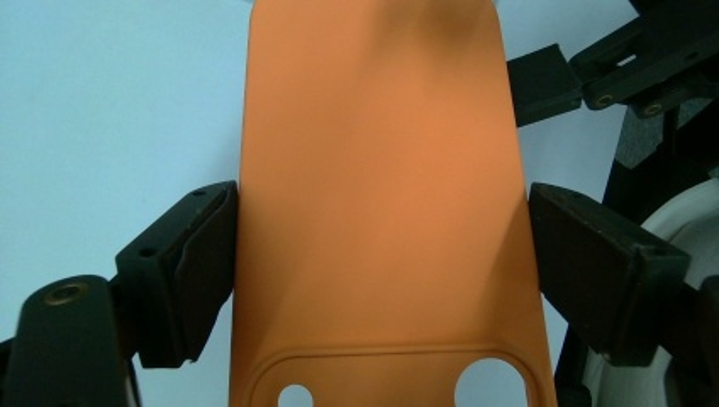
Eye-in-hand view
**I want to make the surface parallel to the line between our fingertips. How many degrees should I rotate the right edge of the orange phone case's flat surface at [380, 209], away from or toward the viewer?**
turn it 2 degrees toward the viewer

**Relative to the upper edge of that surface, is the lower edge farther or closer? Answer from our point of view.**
closer

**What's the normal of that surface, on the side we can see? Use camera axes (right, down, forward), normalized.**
[0.04, -0.24, -0.97]

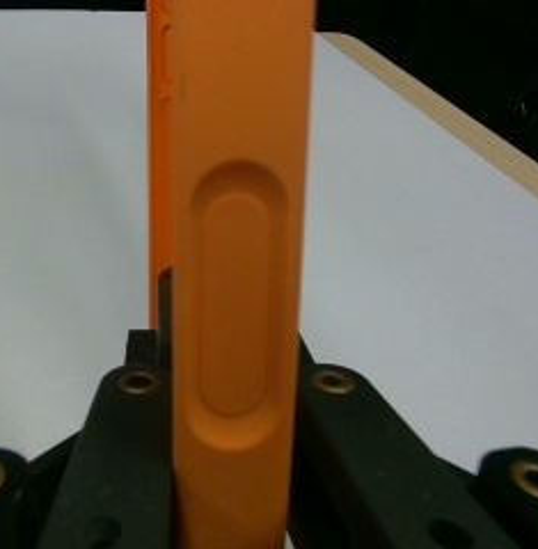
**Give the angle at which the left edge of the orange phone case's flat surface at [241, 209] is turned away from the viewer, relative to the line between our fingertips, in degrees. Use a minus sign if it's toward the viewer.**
1

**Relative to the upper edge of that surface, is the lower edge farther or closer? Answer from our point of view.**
farther

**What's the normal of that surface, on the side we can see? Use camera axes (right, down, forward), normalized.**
[0.18, 0.30, -0.94]

